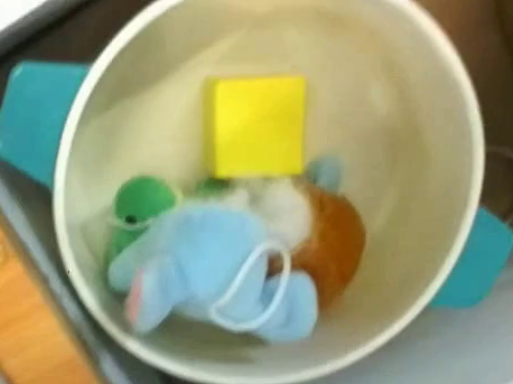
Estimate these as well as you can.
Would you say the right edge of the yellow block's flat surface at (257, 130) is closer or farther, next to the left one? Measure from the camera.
farther
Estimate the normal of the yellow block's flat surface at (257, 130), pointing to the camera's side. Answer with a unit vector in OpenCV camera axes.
[0.16, 0.03, -0.99]
